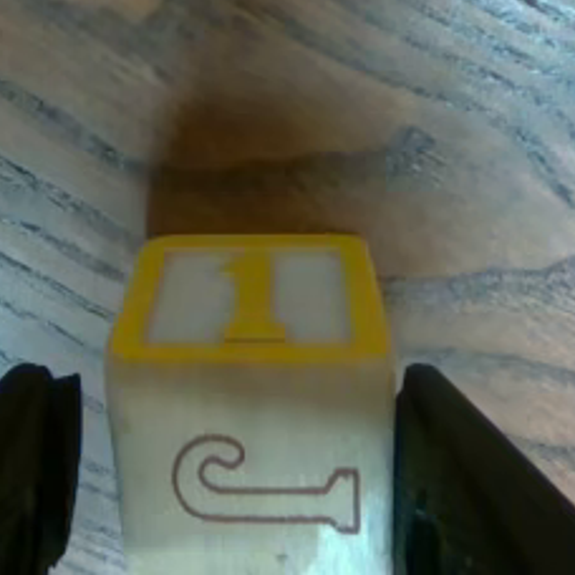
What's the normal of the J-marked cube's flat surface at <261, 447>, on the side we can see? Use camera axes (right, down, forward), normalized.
(0.06, 0.37, -0.93)
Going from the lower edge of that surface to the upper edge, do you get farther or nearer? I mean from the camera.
Nearer.
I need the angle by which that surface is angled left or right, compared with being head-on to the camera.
2 deg right.
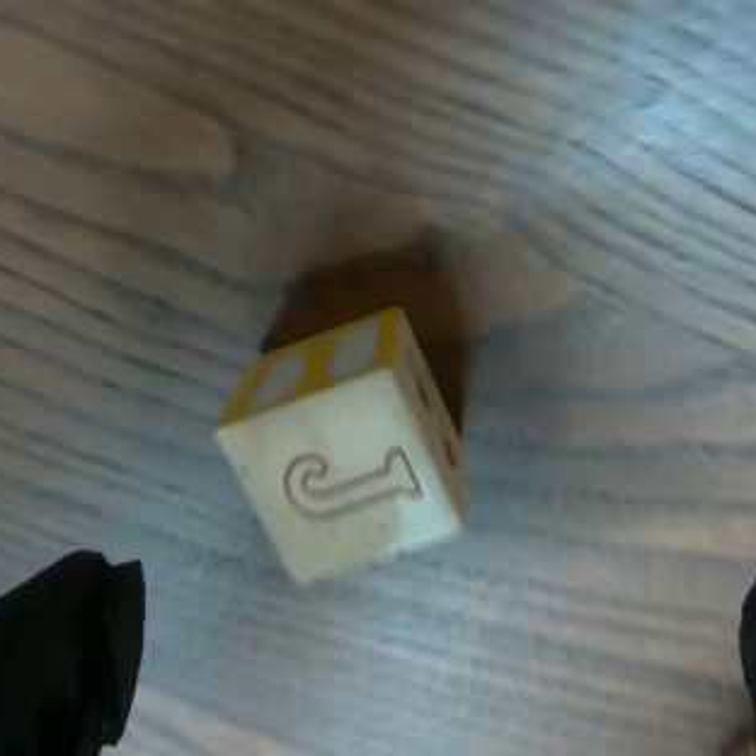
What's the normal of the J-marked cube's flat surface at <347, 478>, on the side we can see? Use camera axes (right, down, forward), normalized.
(-0.09, 0.35, -0.93)
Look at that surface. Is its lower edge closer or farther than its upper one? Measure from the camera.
Farther.
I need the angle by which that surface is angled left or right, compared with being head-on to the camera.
8 deg left.
